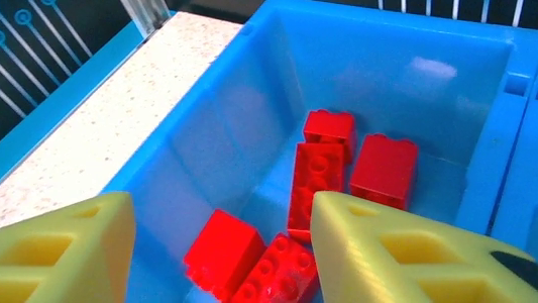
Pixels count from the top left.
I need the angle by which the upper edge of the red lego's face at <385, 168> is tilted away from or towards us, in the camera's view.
away from us by 31°
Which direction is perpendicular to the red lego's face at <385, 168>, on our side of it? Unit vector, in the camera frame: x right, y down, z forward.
(-0.24, -0.55, -0.80)
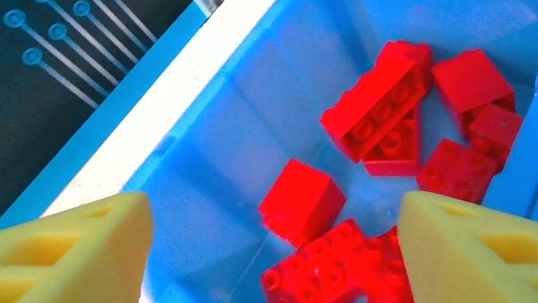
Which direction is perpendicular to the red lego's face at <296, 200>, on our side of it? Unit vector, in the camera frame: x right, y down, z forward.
(-0.41, -0.46, -0.79)
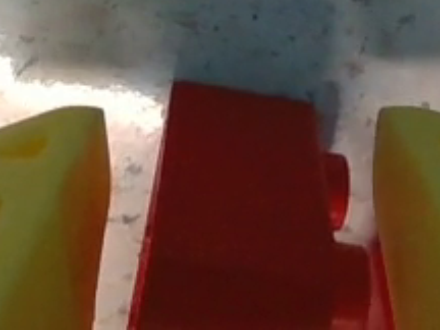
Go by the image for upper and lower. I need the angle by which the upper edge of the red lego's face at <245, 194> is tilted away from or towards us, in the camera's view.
away from us by 50°
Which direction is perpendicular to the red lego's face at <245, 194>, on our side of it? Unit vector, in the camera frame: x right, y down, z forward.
(0.11, -0.77, -0.62)
